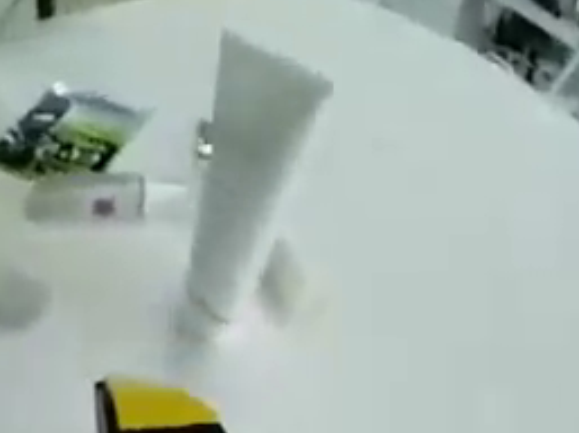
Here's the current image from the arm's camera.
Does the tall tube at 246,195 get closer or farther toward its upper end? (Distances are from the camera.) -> Closer.
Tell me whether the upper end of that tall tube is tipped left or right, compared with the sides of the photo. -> Right.
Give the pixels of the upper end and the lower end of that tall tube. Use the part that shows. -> 277,41 and 197,345
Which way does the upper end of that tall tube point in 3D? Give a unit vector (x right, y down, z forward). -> x=0.28, y=-0.78, z=-0.56
